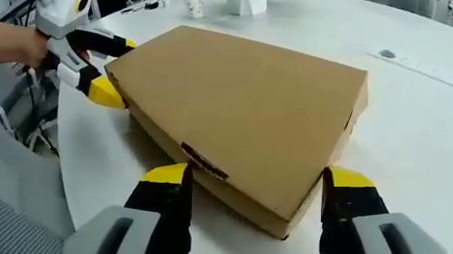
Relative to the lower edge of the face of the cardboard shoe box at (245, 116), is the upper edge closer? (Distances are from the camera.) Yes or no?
no
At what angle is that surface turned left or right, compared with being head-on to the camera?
10 degrees left
